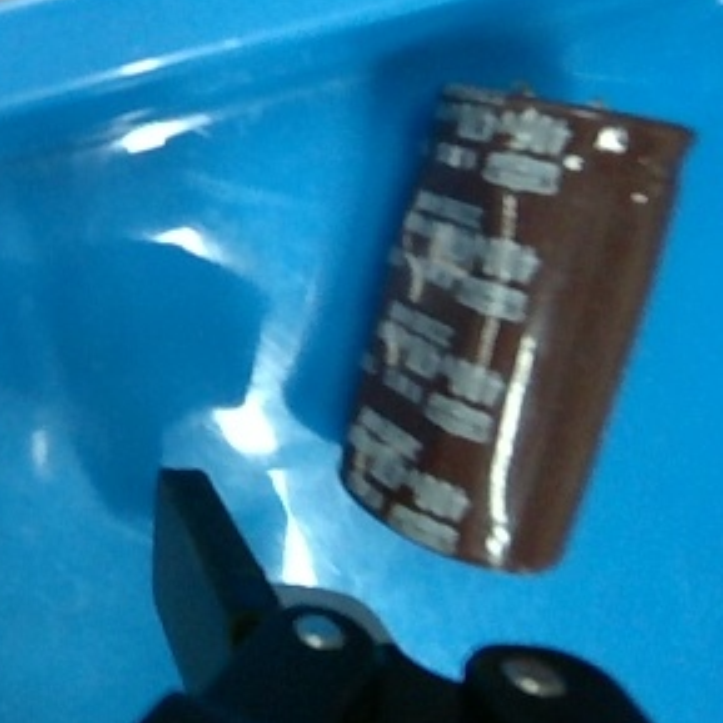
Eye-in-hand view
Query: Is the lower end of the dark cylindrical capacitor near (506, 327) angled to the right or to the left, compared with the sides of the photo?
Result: Left.
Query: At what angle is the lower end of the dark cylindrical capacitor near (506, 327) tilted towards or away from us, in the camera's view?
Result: 13 deg away.
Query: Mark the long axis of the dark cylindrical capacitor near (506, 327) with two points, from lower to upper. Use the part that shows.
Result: (445, 554) and (566, 101)
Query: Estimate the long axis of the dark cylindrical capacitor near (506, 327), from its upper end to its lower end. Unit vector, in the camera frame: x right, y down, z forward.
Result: [-0.24, 0.93, 0.27]
